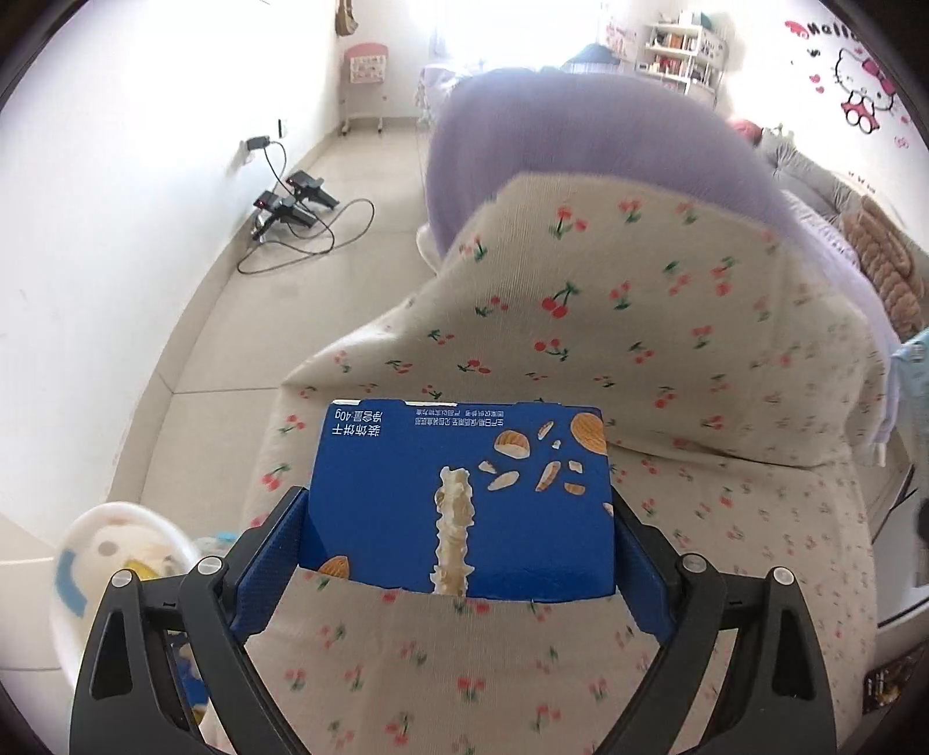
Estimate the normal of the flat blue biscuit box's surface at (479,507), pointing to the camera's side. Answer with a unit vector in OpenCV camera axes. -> x=-0.06, y=-0.50, z=-0.86
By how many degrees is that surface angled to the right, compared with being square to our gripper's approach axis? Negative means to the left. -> -8
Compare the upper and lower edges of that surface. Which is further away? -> Upper
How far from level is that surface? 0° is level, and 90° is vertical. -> 12°
